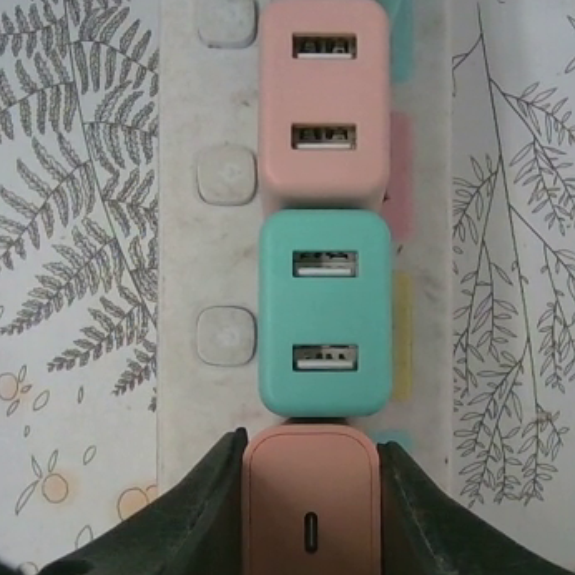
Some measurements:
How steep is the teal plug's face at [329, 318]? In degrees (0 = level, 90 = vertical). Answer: 2 degrees
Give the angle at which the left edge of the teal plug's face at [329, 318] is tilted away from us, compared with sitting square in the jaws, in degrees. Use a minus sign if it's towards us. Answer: -2
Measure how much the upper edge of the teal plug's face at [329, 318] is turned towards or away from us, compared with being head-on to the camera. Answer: 7 degrees away
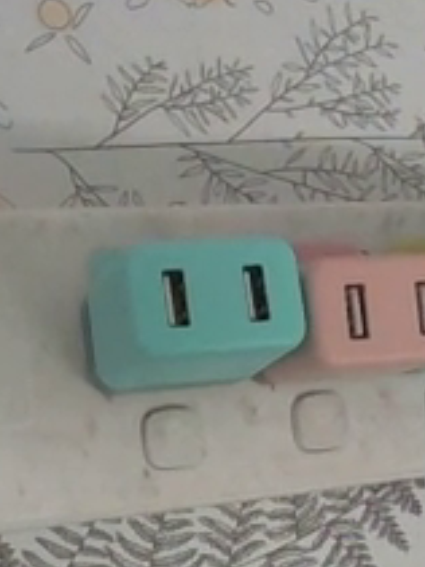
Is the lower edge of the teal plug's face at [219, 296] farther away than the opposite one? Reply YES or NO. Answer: NO
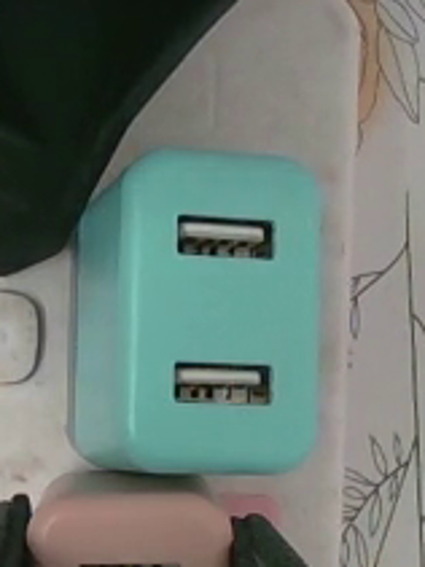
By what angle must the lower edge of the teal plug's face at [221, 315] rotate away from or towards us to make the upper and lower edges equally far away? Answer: turn it 5 degrees away from us
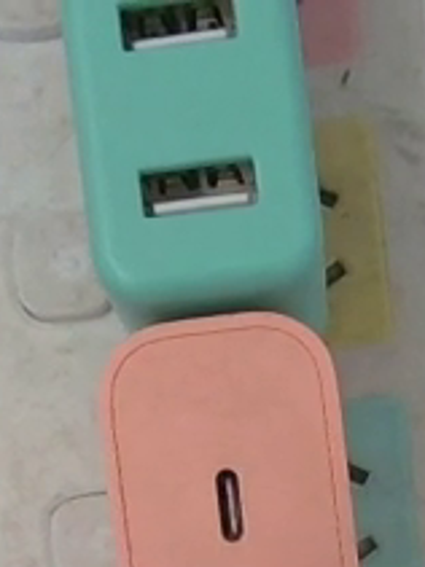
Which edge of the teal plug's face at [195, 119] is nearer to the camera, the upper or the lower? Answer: lower
